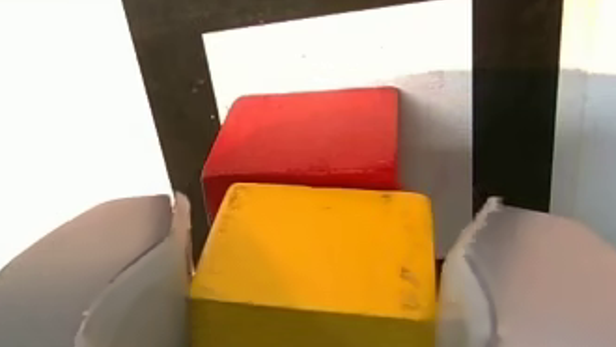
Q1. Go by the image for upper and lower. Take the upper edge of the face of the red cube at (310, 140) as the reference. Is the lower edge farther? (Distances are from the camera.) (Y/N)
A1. N

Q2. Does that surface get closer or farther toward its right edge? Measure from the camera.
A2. Closer

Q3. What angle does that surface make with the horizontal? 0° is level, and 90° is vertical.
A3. 90 degrees

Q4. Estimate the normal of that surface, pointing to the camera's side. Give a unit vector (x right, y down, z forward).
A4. (-0.08, -0.87, -0.49)

